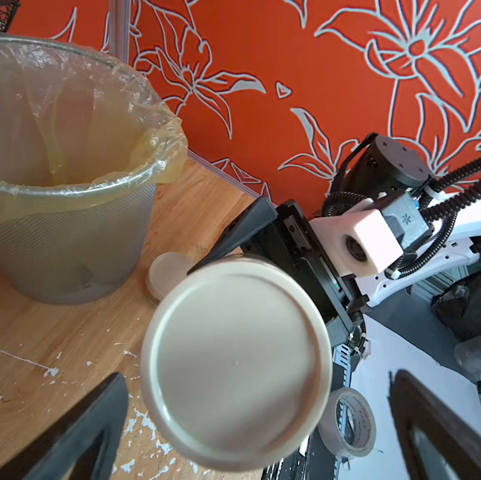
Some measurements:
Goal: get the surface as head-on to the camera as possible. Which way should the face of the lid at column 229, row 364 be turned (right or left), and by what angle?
Turn it right by 3 deg.
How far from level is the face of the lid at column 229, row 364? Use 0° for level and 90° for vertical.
45 deg.
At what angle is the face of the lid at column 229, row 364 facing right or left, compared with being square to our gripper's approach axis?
Right by 2 deg.
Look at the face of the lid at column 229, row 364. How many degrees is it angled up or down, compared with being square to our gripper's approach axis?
Up by 25 deg.
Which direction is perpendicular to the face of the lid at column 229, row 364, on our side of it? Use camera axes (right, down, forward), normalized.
(-0.02, 0.05, -1.00)
